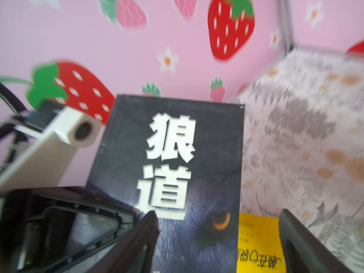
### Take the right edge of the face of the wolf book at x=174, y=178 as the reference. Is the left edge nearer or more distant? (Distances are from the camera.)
More distant

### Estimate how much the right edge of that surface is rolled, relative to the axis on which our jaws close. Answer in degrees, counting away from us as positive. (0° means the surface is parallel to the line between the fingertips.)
1

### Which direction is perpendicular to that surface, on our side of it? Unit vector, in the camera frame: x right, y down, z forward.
[-0.20, -0.26, -0.94]

